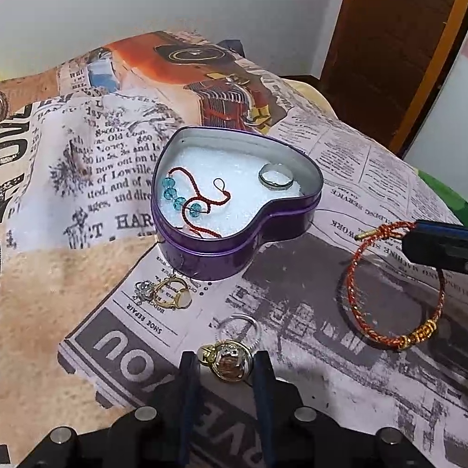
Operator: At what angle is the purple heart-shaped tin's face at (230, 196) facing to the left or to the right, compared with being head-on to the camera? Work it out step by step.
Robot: Normal (right, down, forward): [0.04, -0.65, -0.76]
Result: To the right by 3°.
